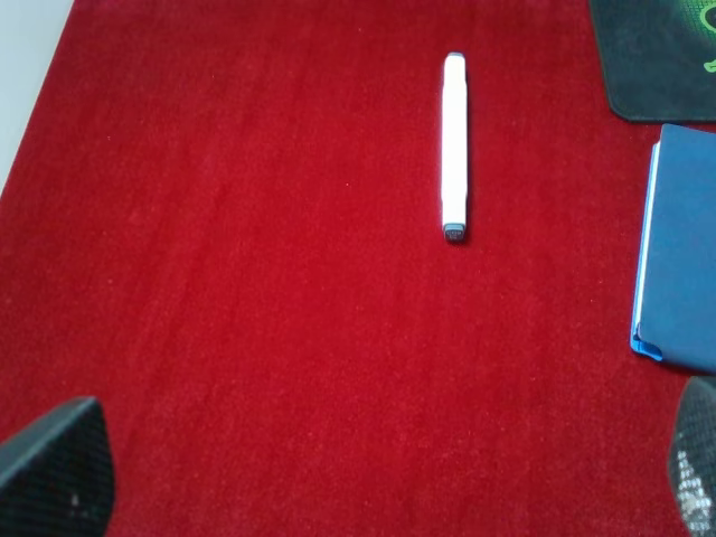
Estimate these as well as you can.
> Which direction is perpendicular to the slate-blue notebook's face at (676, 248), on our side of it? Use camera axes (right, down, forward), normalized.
[-0.06, -0.45, -0.89]
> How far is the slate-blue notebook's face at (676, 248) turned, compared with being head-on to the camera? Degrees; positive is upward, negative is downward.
30
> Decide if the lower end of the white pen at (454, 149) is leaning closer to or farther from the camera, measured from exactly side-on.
closer to the camera
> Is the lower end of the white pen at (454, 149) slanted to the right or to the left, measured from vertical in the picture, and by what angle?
0 degrees
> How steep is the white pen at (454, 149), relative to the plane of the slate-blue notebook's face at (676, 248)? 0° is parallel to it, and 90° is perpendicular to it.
1 degree
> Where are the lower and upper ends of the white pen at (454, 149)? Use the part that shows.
(453, 241) and (454, 52)
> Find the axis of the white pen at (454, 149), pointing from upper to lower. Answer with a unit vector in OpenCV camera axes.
[-0.06, 0.90, -0.43]
